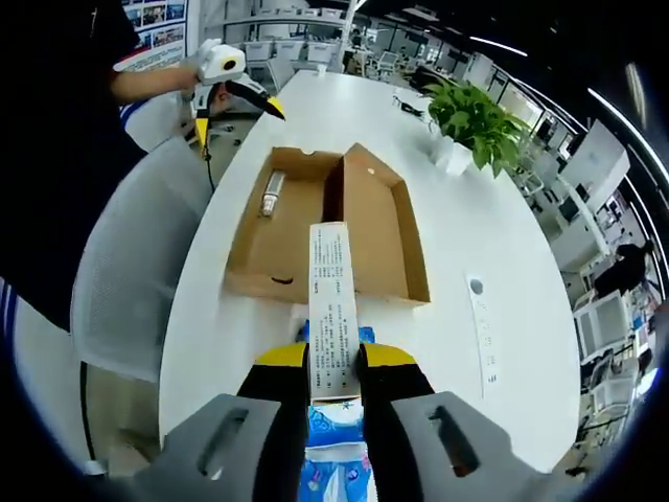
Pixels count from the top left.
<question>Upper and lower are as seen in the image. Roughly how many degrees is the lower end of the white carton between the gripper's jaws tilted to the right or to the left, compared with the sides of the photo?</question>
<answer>Right by 2 degrees</answer>
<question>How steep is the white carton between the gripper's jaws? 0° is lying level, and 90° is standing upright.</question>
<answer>2 degrees</answer>
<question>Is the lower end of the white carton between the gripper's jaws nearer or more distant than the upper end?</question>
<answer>Nearer</answer>
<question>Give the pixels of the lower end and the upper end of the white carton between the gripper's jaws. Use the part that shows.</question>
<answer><335, 400> and <330, 223></answer>
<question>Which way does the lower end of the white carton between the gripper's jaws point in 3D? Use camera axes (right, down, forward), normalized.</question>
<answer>[0.03, 0.82, -0.57]</answer>
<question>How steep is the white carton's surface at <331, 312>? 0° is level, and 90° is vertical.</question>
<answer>9 degrees</answer>
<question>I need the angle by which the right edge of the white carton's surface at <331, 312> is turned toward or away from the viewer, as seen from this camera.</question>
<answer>0 degrees</answer>
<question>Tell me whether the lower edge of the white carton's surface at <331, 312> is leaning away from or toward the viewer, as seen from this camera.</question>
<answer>Toward</answer>
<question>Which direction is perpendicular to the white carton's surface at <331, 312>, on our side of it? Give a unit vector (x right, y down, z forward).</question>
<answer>[0.02, -0.57, -0.82]</answer>
